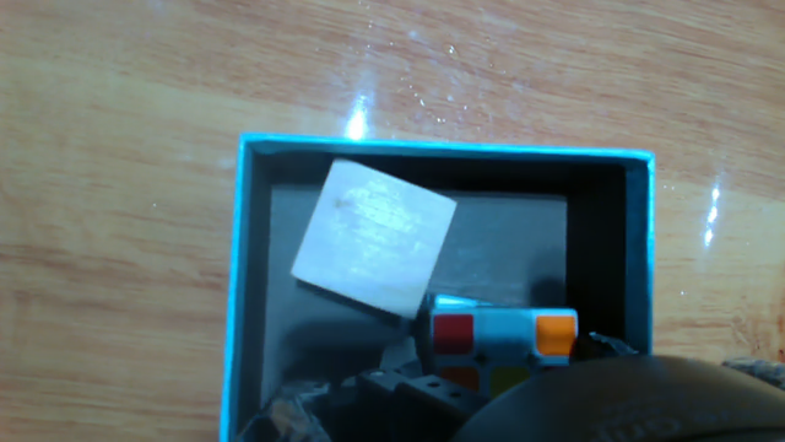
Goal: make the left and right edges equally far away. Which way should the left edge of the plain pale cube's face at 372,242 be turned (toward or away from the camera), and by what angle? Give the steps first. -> Normal (right, down, forward): x=0.09, y=-0.09, z=-0.99
Result: turn it 3 degrees away from the camera
